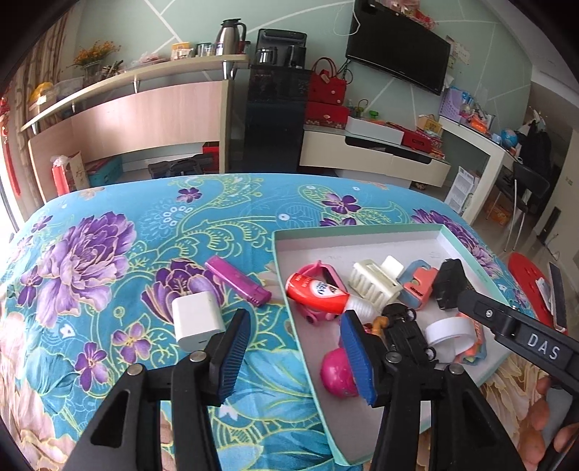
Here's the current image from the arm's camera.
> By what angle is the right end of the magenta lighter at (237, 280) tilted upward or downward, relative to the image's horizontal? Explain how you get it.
Ends: right (266, 303); left (209, 257)
Result: 39° down
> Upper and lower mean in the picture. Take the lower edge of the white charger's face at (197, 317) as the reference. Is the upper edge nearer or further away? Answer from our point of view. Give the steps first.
Normal (right, down, forward): [0.09, -0.80, -0.59]
Result: Further away
